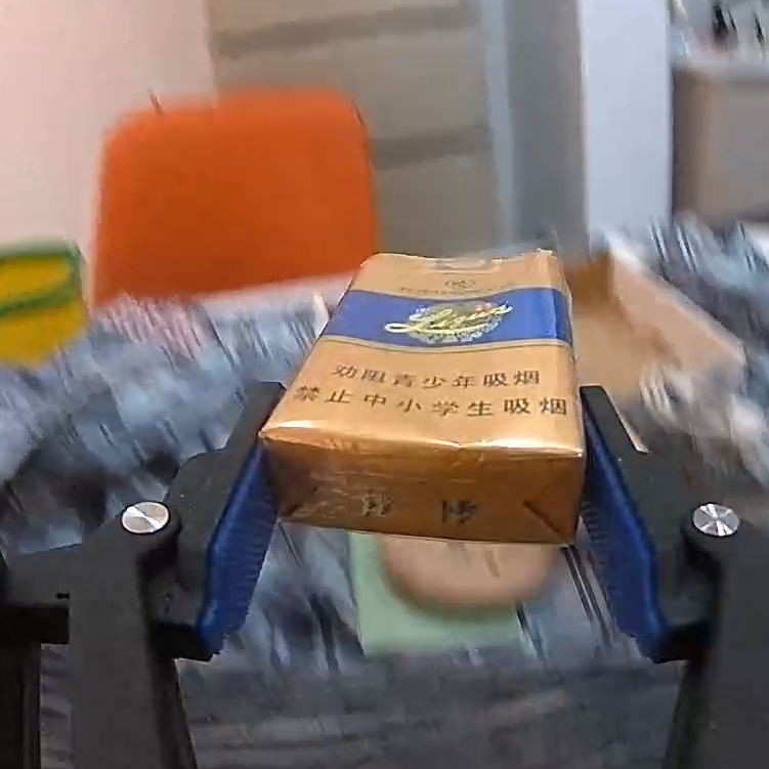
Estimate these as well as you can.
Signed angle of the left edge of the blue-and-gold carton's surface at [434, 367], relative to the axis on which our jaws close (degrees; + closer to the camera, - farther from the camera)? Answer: -3
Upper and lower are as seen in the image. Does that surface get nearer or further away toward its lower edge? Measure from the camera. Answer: Nearer.
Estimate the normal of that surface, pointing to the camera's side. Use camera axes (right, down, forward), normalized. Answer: x=-0.07, y=-0.82, z=-0.56
